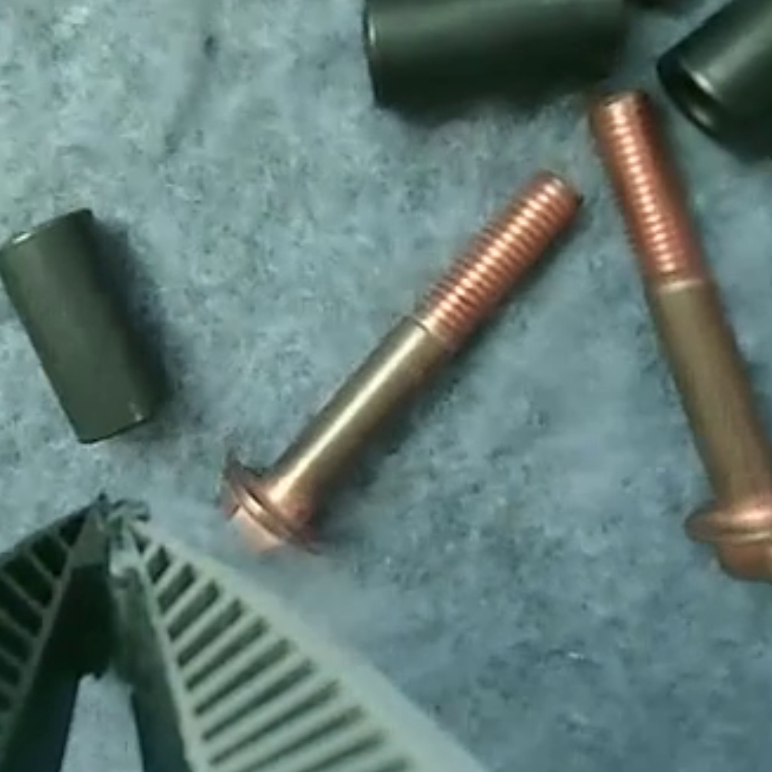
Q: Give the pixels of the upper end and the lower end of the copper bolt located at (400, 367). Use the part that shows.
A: (568, 186) and (243, 537)
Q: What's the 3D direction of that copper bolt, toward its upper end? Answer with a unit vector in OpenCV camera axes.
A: [0.67, -0.74, -0.02]
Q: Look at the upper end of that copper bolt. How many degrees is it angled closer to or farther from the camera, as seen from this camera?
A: 0 deg.
